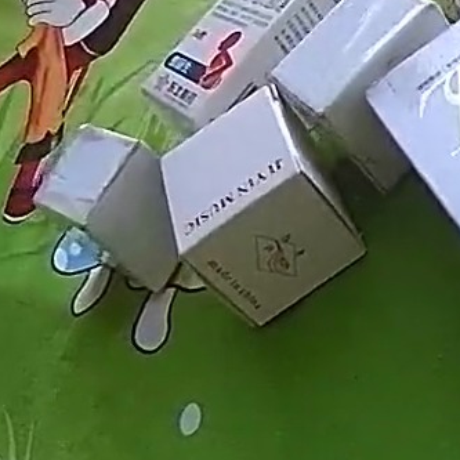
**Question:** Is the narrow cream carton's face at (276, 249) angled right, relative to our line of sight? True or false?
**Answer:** true

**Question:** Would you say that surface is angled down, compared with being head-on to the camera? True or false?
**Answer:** true

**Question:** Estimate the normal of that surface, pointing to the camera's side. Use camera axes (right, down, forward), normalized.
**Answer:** [0.19, 0.63, -0.76]

